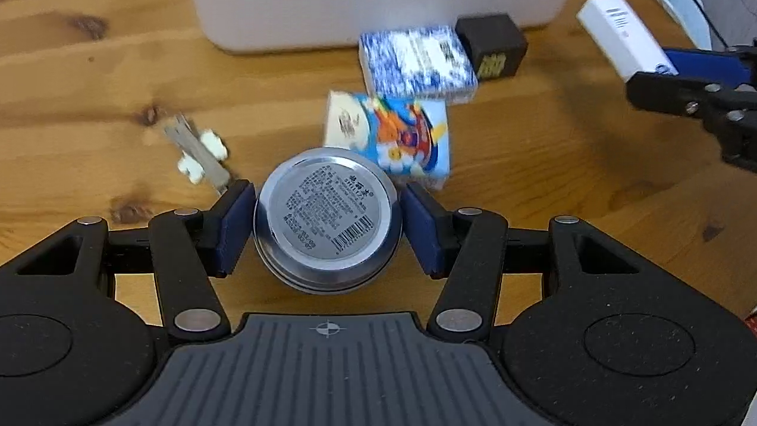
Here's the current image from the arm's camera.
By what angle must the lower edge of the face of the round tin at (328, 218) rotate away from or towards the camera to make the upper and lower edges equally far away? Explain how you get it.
Normal (right, down, forward): (0.10, -0.23, -0.97)
Result: turn it 13° away from the camera
